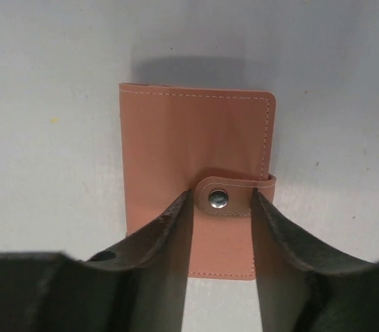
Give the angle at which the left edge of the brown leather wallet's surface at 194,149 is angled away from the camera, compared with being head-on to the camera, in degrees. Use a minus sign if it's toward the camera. 9
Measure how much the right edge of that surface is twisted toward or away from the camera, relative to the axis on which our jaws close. toward by 3°
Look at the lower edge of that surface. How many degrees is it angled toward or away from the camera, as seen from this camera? away by 16°
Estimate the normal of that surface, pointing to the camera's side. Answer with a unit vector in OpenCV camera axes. (-0.16, 0.32, -0.93)
